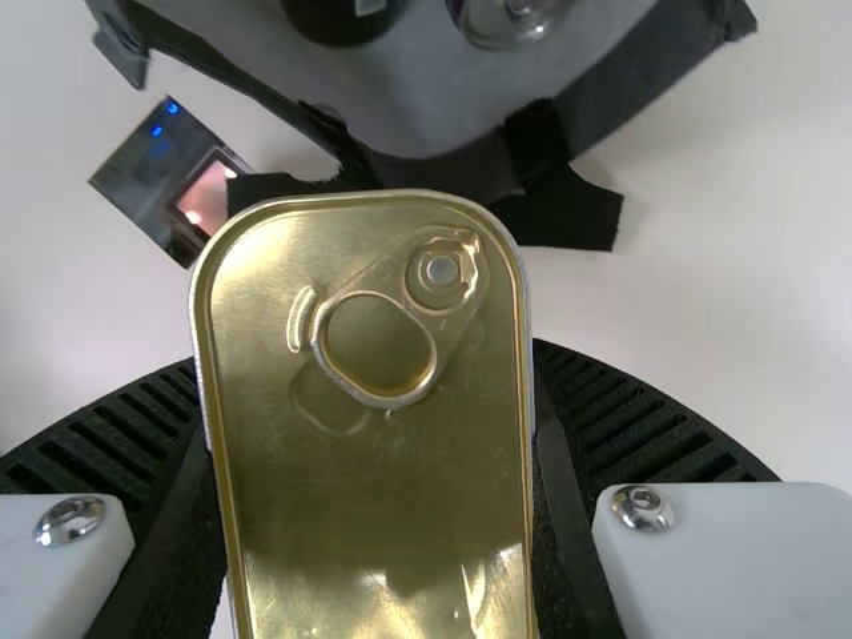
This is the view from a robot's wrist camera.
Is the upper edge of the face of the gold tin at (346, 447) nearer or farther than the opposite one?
Nearer.
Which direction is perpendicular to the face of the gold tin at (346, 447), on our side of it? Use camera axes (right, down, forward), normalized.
[0.03, 0.08, -1.00]
